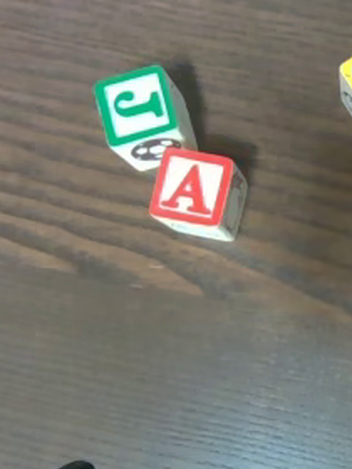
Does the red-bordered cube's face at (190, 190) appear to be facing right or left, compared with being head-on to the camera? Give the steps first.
Normal (right, down, forward): (-0.31, -0.20, -0.93)
Result: left
